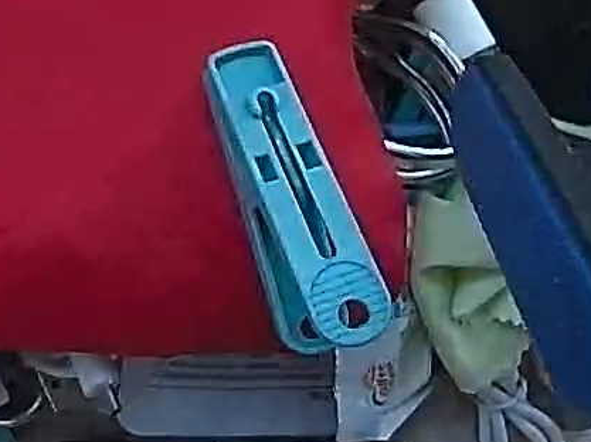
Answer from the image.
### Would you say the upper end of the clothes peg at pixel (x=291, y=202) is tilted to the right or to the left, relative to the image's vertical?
left

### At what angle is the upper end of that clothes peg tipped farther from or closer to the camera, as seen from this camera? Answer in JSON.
{"direction": "farther", "degrees": 3}

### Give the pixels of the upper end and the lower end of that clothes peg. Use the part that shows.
(x=235, y=45) and (x=349, y=357)

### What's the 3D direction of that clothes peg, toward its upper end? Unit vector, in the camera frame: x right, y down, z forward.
x=-0.34, y=-0.94, z=0.04

